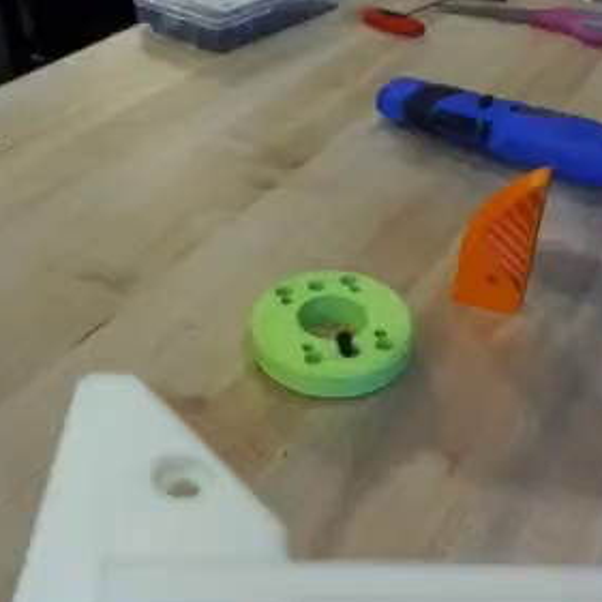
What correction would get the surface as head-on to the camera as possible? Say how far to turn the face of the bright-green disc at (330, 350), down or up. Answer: turn it down by 47°
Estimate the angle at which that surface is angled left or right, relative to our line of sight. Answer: right by 2°
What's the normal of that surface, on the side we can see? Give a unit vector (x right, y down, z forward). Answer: x=0.00, y=-0.77, z=-0.63
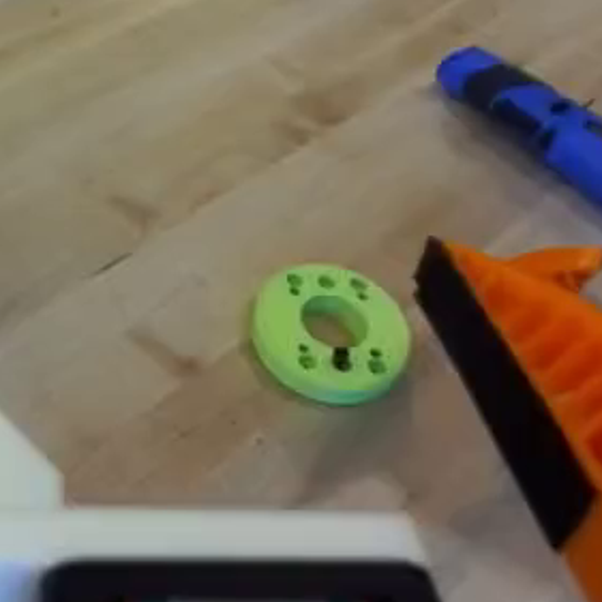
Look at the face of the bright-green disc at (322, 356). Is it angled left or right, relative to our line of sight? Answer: right
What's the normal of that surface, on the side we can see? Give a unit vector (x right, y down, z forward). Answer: x=0.25, y=-0.59, z=-0.77
